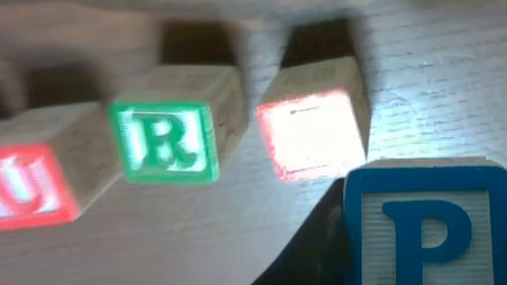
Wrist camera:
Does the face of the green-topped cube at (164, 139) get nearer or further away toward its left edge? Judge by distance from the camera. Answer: further away
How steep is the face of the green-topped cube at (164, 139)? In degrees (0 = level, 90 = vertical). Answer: 3°
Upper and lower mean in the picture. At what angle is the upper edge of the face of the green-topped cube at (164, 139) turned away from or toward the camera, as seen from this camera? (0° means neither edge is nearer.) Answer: 30° toward
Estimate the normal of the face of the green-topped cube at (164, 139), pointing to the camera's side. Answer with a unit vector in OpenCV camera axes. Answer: [-0.28, 0.47, -0.84]
